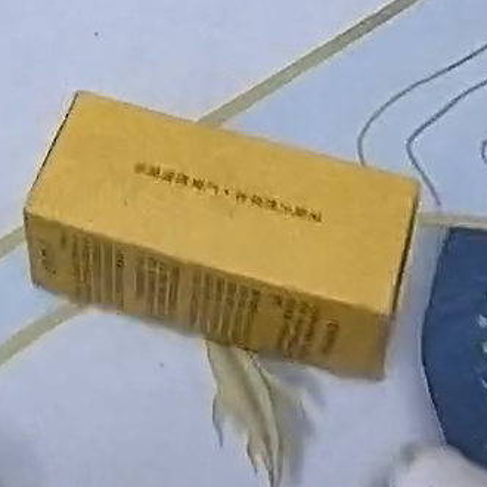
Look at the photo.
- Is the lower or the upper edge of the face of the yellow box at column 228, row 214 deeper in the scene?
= Upper.
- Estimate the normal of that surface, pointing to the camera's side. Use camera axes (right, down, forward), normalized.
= [0.09, -0.47, -0.88]
